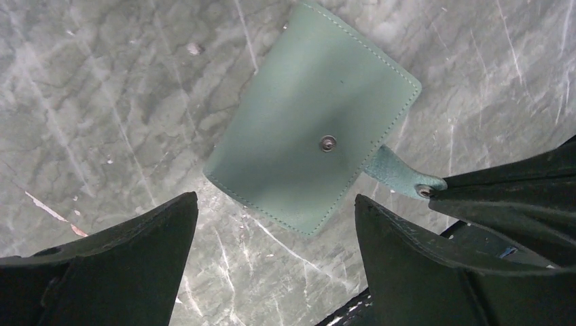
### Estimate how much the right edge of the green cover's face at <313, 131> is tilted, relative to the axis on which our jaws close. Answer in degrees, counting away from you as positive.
1

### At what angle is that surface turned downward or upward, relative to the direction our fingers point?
40 degrees up.

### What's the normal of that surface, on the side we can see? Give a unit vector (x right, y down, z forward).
[0.02, 0.18, -0.98]

